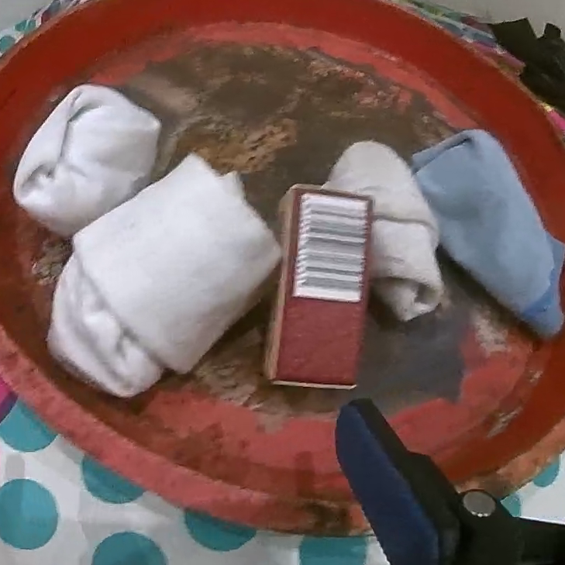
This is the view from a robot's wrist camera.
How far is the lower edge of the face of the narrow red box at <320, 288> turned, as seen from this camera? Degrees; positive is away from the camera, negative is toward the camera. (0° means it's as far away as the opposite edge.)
1
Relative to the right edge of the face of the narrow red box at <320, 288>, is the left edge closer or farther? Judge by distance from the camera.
Closer.
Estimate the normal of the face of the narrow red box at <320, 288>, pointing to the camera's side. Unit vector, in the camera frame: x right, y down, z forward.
(0.08, 0.00, -1.00)
